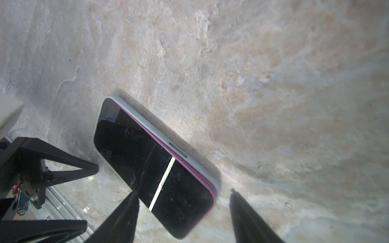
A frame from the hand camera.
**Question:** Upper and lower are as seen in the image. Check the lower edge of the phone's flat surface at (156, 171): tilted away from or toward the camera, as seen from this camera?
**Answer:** away from the camera

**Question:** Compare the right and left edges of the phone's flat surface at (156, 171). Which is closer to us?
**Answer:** the right edge

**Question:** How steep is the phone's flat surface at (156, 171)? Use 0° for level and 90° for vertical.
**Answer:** 3 degrees

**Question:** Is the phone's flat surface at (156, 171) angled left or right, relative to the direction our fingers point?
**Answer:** left

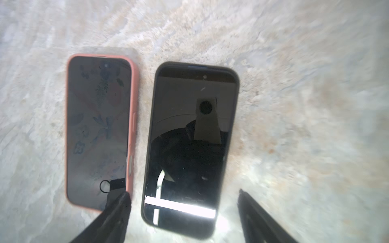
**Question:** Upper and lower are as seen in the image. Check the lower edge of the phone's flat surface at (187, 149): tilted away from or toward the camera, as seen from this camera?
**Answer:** away from the camera

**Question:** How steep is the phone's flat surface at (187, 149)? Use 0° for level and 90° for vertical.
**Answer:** 2 degrees

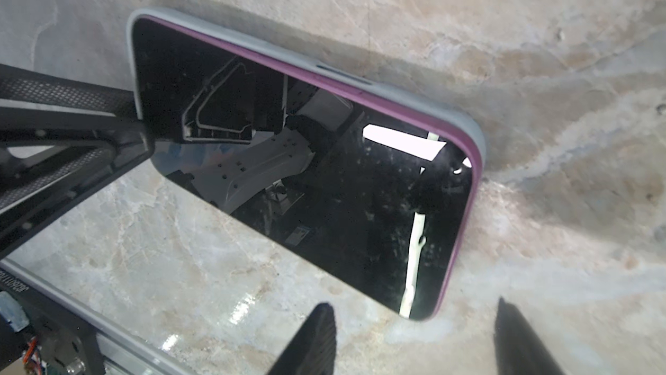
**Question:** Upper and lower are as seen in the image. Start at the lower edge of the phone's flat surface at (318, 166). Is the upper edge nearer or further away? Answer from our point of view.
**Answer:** nearer

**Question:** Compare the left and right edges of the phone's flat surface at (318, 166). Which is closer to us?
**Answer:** the right edge

